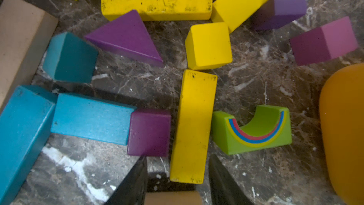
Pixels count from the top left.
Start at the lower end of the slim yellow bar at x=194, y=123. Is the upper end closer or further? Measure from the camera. Closer.
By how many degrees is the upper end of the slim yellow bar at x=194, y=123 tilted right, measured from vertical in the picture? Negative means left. 8
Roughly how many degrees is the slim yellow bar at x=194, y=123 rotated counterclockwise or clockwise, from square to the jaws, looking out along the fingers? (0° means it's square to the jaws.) Clockwise by 9 deg.
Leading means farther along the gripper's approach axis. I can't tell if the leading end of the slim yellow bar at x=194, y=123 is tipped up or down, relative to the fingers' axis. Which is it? Up.
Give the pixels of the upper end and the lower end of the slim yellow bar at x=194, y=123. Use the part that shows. x=201, y=71 and x=185, y=184
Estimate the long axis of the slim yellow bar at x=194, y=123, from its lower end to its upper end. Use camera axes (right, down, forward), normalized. (0.15, -0.99, -0.08)
